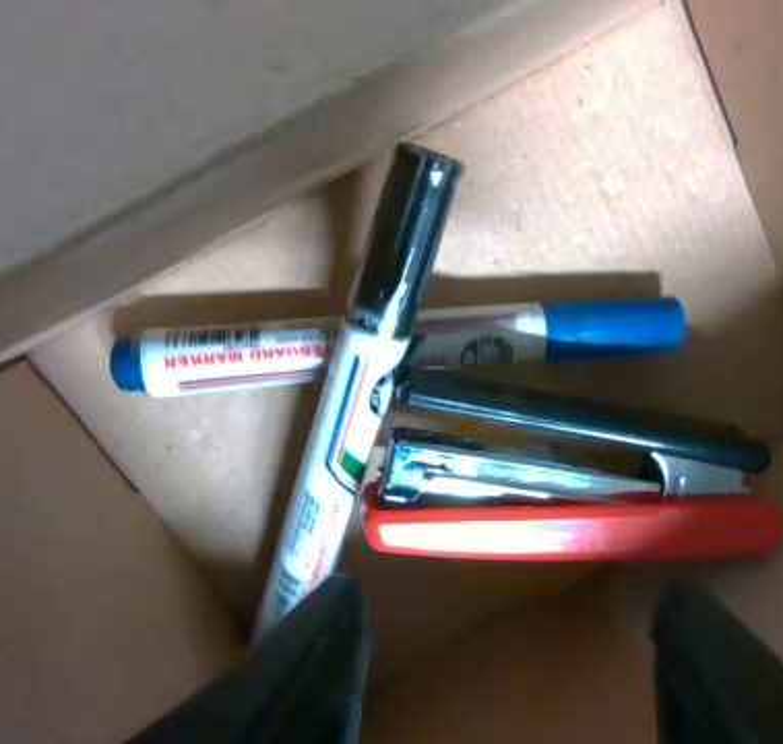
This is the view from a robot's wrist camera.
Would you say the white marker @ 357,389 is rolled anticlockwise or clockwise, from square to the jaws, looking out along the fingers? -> Clockwise
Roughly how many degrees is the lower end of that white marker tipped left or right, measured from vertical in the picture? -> Left by 17 degrees
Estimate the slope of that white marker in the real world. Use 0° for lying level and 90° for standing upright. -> 4 degrees
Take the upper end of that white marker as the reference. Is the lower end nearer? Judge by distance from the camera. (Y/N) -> N
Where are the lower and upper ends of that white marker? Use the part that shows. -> 280,640 and 432,152
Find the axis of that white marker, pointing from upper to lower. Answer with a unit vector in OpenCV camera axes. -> [-0.29, 0.91, 0.28]
